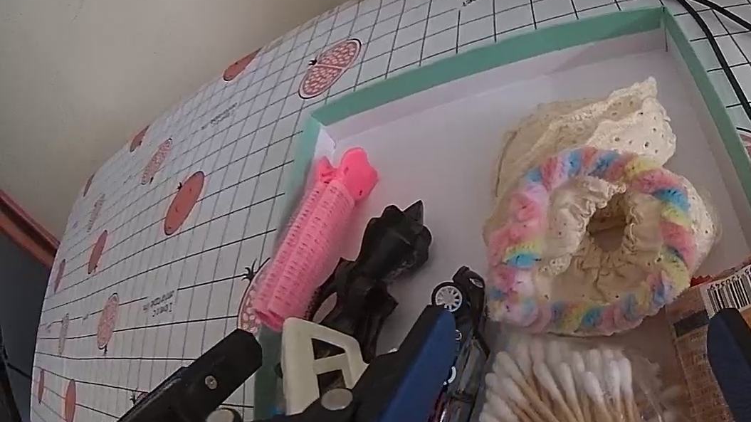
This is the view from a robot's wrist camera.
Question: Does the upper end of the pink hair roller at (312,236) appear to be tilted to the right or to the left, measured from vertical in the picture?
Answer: right

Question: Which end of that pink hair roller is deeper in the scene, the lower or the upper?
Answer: upper

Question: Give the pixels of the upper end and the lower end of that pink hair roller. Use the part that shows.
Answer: (360,148) and (270,328)

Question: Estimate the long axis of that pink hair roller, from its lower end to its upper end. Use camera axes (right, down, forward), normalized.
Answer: [0.34, -0.71, 0.62]

